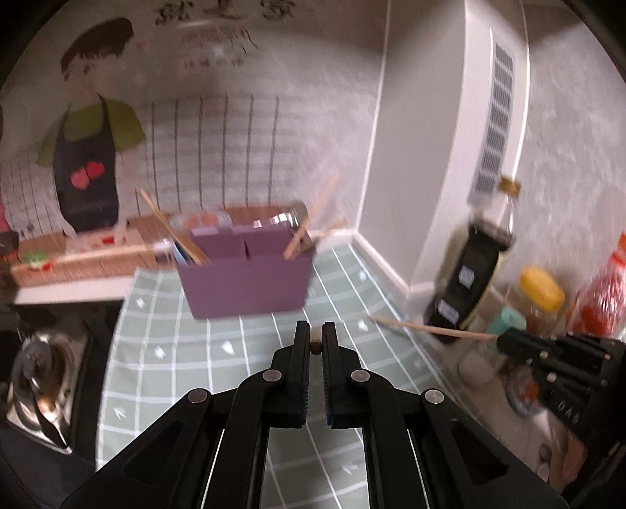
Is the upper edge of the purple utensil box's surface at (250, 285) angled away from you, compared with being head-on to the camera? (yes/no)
no
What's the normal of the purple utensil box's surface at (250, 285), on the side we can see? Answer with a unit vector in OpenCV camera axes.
[0.28, 0.56, -0.78]
